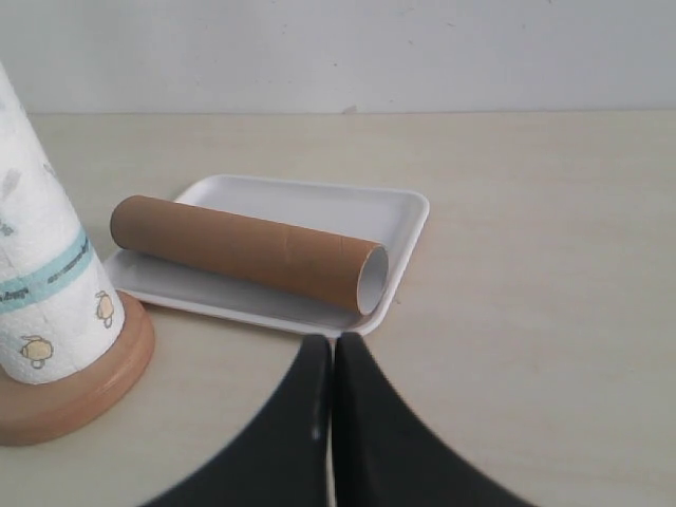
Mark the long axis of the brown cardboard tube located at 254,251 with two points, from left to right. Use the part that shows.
111,216 and 385,284
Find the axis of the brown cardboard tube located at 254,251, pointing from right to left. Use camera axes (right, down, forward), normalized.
(-0.87, -0.20, 0.45)
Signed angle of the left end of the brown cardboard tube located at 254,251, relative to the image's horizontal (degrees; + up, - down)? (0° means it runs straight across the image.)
14
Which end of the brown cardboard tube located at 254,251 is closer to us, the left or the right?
right
